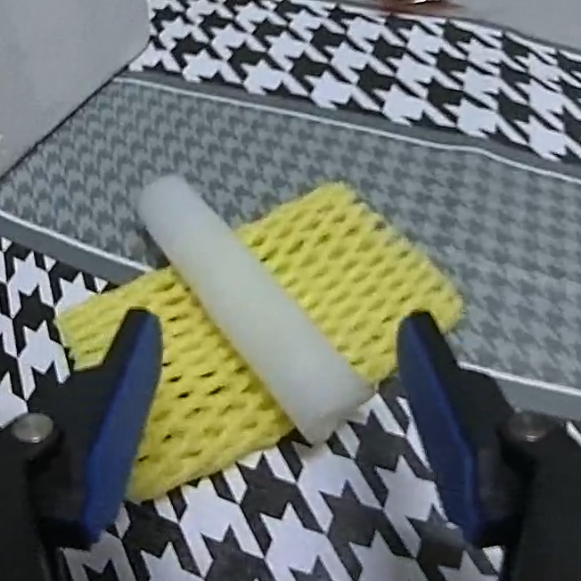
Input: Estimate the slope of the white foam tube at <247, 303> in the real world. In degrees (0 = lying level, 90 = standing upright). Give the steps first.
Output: Ends: lower <347, 421>; upper <151, 180>
Axis, upper to lower (right, down, forward): x=0.58, y=0.65, z=-0.49
Up: x=-0.01, y=-0.58, z=-0.82
Result: 1 deg
